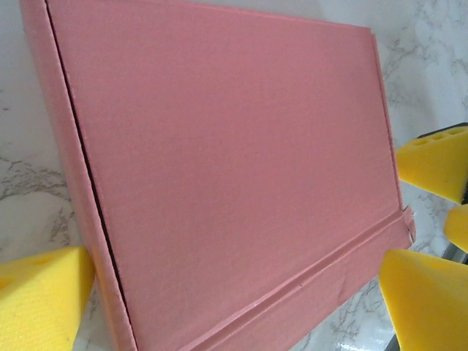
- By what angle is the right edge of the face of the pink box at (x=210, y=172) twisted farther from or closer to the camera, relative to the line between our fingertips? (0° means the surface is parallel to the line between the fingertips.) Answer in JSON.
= {"direction": "farther", "degrees": 34}
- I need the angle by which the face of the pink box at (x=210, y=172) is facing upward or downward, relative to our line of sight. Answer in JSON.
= {"direction": "up", "degrees": 4}
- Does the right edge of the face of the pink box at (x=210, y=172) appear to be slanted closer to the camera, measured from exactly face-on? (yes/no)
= No
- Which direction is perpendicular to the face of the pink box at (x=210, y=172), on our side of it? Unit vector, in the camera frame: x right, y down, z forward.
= (0.55, -0.06, -0.83)
